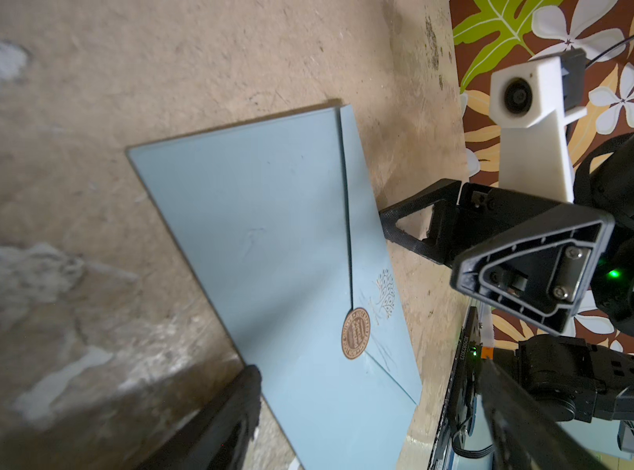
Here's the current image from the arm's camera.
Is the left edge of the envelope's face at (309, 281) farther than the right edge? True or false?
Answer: False
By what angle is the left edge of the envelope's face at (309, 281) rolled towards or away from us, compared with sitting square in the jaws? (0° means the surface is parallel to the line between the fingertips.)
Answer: Towards us by 59 deg
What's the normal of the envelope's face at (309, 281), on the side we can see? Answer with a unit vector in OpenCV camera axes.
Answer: x=0.73, y=-0.03, z=-0.69
